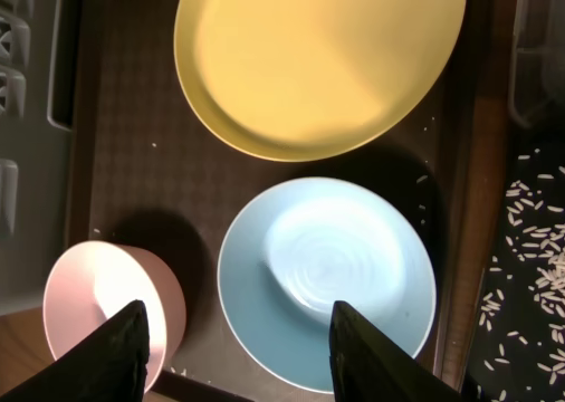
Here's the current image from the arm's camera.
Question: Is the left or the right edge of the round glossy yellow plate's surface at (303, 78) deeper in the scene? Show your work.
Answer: Normal (right, down, forward): (-0.29, 0.01, -0.96)
Result: Left.

